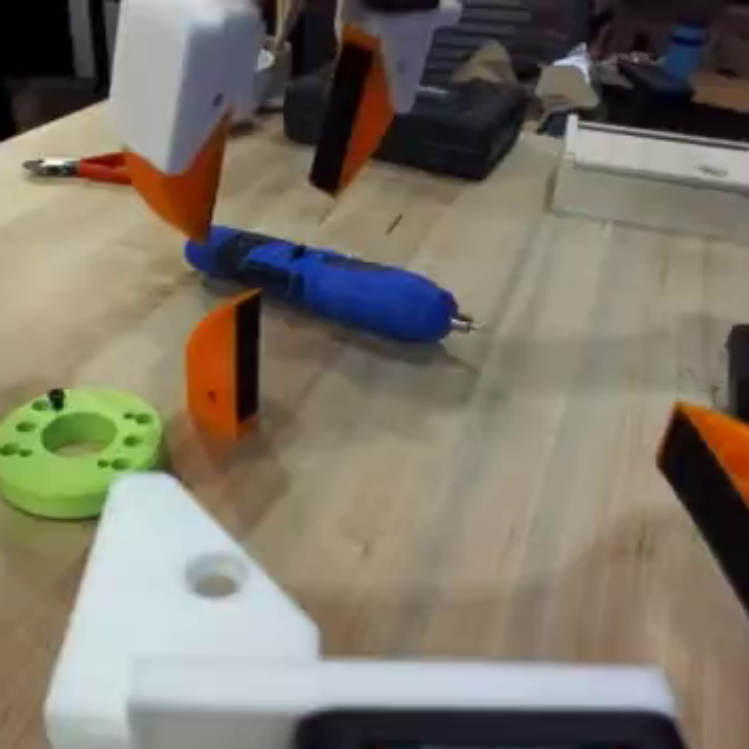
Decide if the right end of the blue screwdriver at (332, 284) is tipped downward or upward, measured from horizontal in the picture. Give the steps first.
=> Ends: right (478, 330); left (186, 239)
Result: down
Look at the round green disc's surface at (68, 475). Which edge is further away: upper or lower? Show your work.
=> Normal (right, down, forward): [0.11, -0.82, -0.57]
Result: upper
